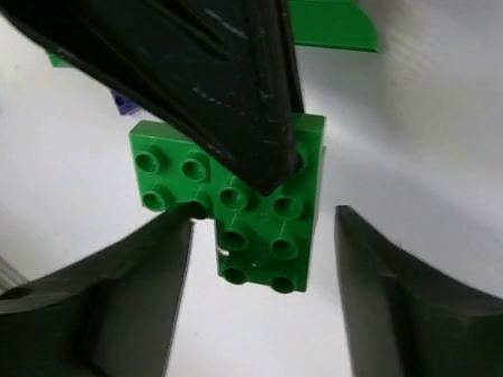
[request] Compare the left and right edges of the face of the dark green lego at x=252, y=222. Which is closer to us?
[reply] The right edge.
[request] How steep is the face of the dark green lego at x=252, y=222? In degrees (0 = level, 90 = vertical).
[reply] 18 deg.
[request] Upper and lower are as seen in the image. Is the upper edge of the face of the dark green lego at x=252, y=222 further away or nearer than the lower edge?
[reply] Nearer.
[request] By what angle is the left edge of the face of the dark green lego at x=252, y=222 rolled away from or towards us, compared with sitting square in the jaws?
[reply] 12 deg away from us.
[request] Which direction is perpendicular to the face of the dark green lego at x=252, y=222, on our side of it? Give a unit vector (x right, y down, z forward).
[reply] [-0.26, 0.50, -0.82]
